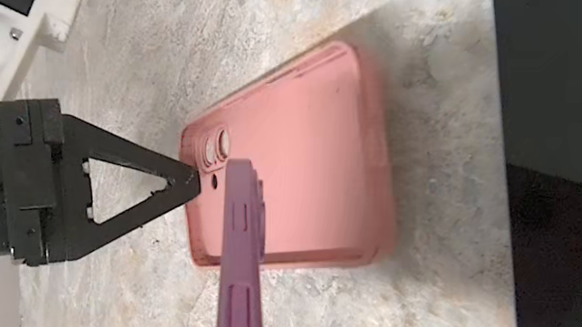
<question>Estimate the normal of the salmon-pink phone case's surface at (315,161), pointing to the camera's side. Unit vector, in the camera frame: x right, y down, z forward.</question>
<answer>x=-0.78, y=-0.01, z=-0.62</answer>
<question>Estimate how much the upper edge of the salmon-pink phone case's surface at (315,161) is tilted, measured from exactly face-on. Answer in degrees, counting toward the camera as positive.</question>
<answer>-1</answer>
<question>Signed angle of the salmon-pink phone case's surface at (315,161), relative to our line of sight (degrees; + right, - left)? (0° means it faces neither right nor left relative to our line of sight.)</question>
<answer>-49</answer>
